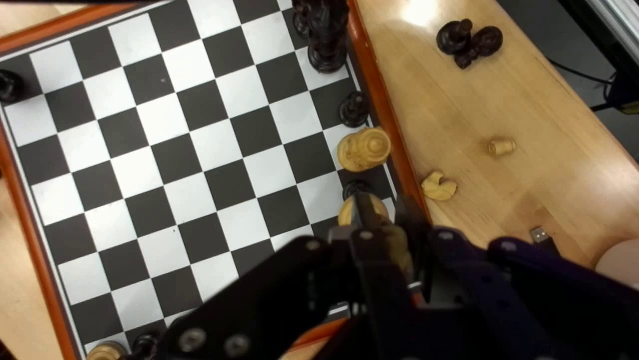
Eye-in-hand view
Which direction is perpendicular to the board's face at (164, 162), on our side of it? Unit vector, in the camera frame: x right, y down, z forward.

x=-0.01, y=0.01, z=-1.00

